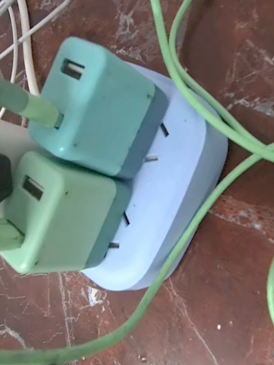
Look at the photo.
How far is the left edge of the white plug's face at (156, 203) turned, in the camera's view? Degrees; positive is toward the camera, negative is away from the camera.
-20
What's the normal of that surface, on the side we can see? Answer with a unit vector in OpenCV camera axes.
(-0.39, -0.03, -0.92)
